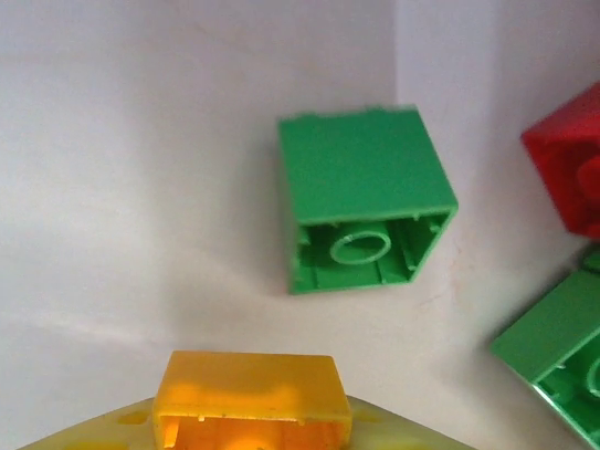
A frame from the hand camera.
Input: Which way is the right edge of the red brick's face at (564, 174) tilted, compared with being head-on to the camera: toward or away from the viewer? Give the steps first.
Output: Normal (right, down, forward): [-0.76, 0.63, -0.19]
Result: toward
